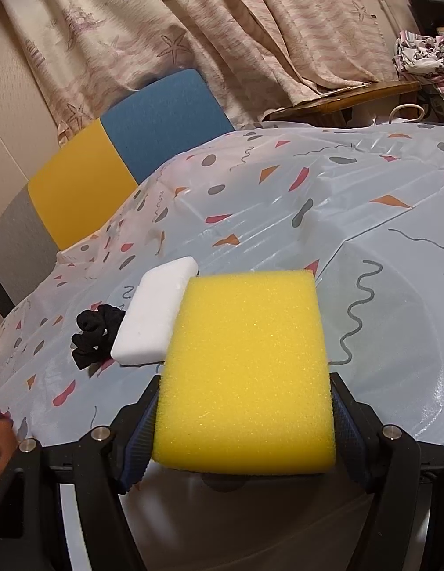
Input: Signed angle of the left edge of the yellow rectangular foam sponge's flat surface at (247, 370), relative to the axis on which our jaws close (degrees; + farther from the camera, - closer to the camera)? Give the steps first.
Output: Normal (right, down, forward): [-0.18, -0.70, -0.69]
Line between the fingertips: [1.00, 0.00, -0.09]
Result: 7
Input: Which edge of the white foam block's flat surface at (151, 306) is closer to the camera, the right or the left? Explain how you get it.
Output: Normal (right, down, forward): [-0.40, -0.67, -0.62]
Result: right
